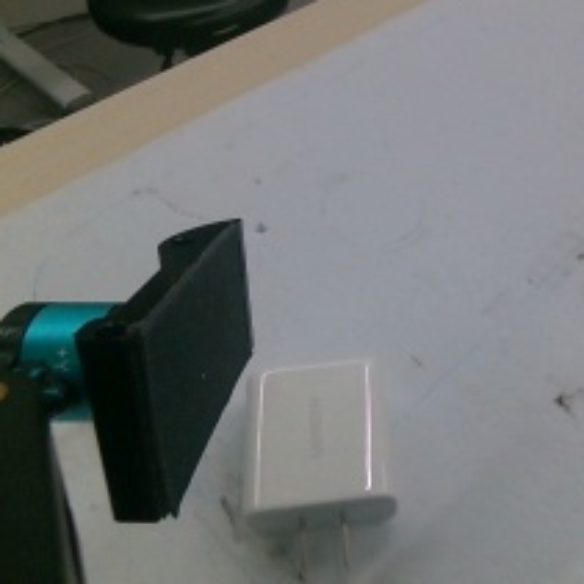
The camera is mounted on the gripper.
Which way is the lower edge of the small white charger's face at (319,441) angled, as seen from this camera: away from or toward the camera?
toward
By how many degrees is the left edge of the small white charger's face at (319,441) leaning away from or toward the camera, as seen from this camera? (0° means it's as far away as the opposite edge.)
away by 6°
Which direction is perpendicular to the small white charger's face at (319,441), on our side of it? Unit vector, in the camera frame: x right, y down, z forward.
[-0.13, -0.59, -0.80]
